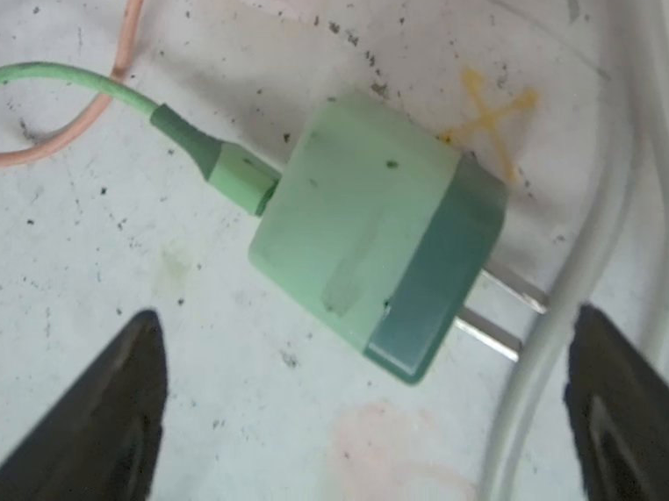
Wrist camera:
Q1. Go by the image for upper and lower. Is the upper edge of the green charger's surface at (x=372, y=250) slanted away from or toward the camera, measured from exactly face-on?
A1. toward

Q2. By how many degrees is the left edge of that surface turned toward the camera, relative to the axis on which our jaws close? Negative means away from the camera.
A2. -16

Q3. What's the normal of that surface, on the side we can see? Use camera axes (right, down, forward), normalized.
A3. [-0.31, 0.38, -0.87]

